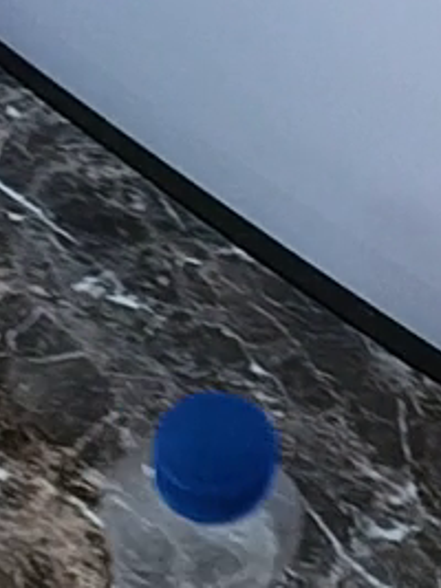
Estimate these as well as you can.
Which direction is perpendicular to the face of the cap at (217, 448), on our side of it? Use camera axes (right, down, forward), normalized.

(0.13, -0.50, -0.86)

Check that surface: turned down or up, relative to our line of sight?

Up.

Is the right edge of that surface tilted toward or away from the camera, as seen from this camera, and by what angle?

Away by 8°.

